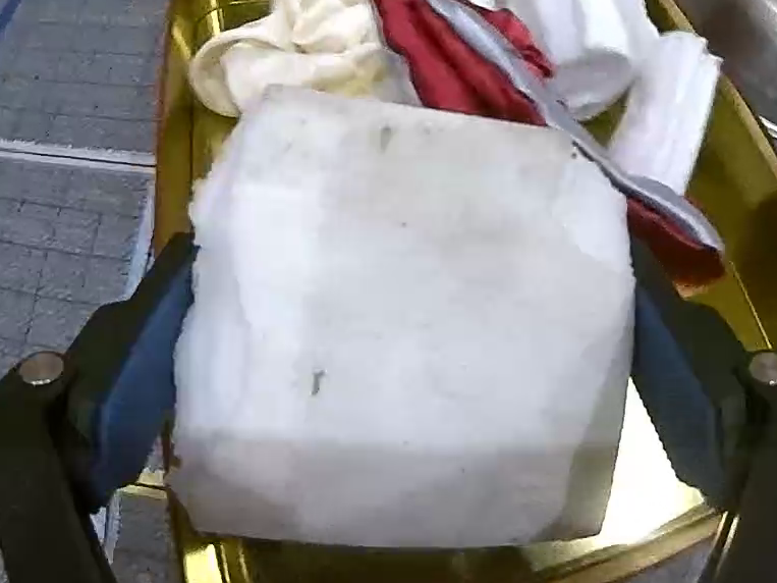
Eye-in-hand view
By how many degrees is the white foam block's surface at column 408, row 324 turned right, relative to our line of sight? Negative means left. 10
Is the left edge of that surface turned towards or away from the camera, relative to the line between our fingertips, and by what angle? 8 degrees towards
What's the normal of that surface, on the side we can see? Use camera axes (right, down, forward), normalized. x=0.14, y=-0.03, z=-0.99
